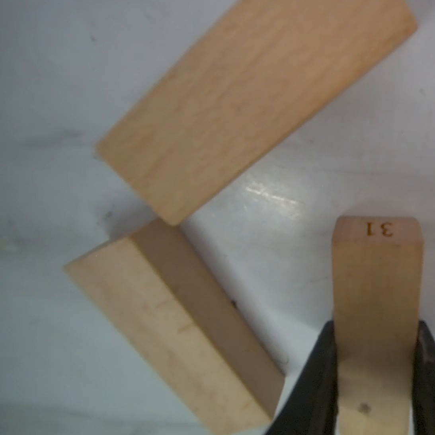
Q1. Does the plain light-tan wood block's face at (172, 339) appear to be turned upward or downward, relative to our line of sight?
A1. Down.

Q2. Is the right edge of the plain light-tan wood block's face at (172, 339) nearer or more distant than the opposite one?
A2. Nearer.

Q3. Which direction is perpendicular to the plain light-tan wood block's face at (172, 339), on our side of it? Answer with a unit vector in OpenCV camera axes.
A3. x=-0.49, y=0.43, z=-0.76

